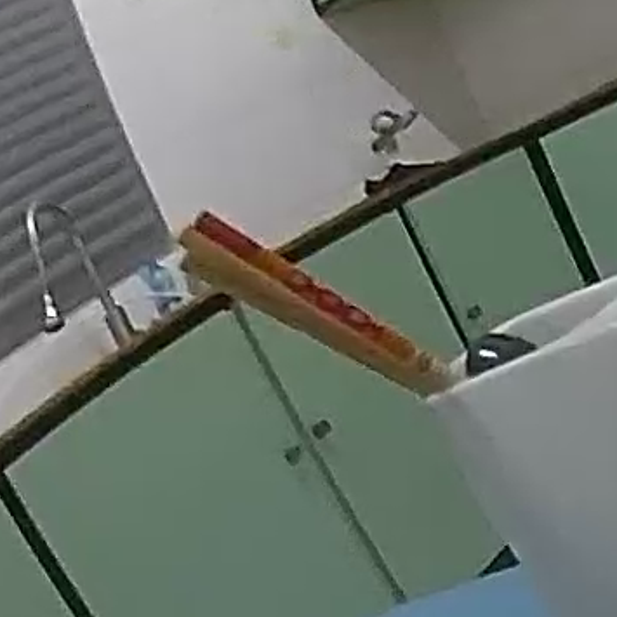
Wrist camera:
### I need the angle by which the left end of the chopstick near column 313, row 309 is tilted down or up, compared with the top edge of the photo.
31 deg up.

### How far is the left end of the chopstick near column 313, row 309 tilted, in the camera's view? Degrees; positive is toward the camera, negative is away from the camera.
6

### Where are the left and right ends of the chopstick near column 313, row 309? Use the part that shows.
column 181, row 231 and column 448, row 390

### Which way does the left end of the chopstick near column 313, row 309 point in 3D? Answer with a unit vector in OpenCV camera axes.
[-0.85, -0.51, -0.10]

